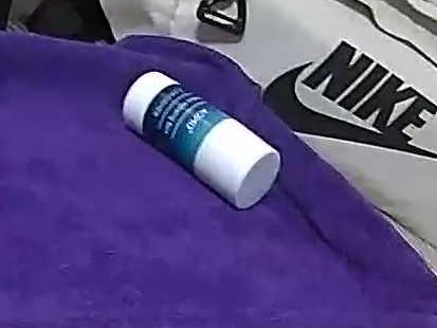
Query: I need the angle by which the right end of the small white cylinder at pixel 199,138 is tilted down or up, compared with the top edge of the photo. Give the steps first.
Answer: Ends: right 268,190; left 127,90
Result: down by 35 deg
